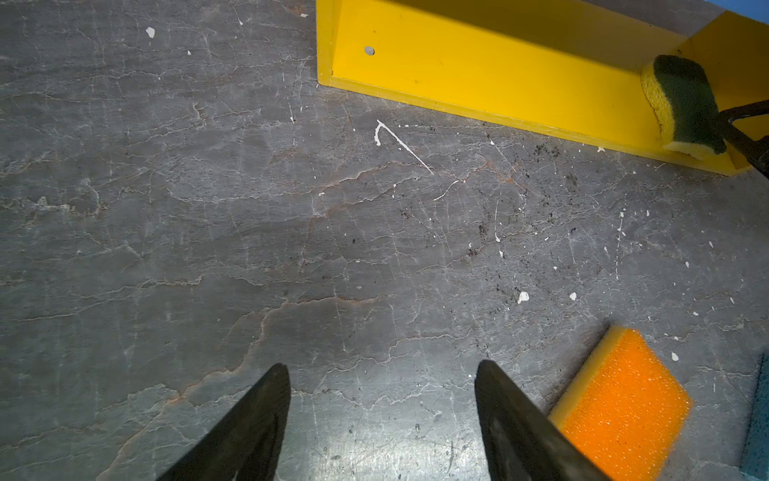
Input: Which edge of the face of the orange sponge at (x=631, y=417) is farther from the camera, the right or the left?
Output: The right edge
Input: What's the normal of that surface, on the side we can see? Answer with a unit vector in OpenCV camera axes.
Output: [0.19, -0.26, -0.95]
